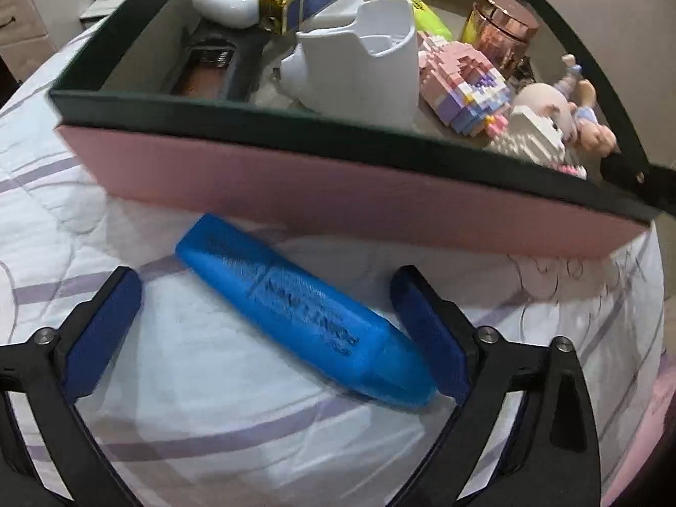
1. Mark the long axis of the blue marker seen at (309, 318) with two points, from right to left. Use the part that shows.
(433, 395) and (191, 227)
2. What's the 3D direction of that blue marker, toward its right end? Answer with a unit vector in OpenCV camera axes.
[0.83, 0.55, -0.09]
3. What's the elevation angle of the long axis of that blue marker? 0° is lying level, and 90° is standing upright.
6 degrees
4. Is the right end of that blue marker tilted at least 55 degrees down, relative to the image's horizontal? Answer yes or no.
no
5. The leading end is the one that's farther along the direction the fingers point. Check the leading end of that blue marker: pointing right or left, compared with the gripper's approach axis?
left
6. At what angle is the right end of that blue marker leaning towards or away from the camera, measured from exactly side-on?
towards by 3 degrees
